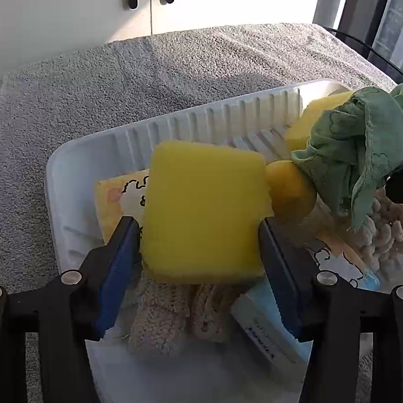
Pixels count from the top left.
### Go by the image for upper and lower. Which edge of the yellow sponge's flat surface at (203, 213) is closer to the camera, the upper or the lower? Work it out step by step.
Normal (right, down, forward): (0.18, -0.43, -0.89)
Result: the lower edge

